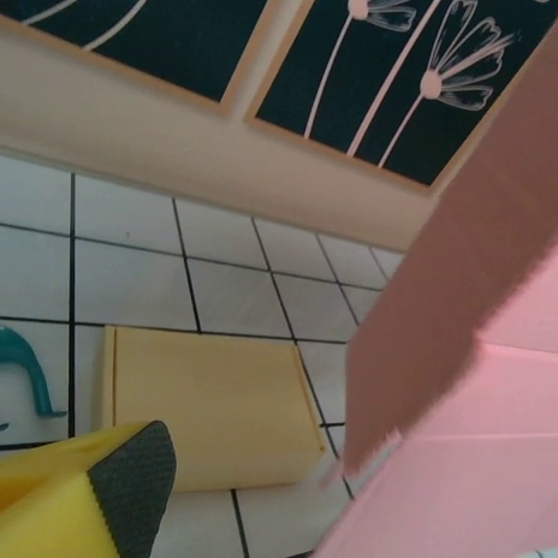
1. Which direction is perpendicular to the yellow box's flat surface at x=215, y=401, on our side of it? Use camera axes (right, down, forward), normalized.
(0.44, -0.68, -0.58)
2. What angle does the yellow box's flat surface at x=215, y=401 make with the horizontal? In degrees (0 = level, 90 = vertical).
1 deg
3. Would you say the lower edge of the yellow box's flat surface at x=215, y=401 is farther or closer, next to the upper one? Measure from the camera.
closer
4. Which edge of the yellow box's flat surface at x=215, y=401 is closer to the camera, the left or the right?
left
